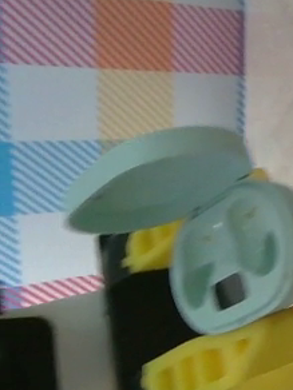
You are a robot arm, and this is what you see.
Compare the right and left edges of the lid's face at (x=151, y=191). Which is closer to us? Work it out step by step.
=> Normal (right, down, forward): [0.16, 0.92, -0.35]
Result: Left.
